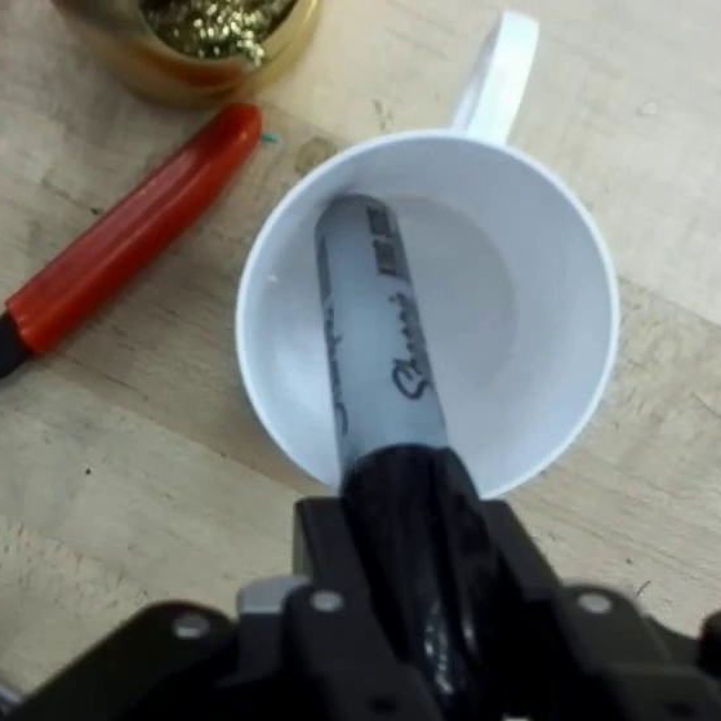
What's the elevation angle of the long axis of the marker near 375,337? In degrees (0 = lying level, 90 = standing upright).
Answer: 49 degrees
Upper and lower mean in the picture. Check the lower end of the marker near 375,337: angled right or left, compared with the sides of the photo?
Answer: right
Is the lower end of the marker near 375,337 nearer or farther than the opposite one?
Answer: nearer
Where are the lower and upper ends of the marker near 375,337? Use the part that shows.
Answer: 400,475 and 349,195
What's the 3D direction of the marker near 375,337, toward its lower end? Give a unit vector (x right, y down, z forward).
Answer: x=0.12, y=0.70, z=-0.70
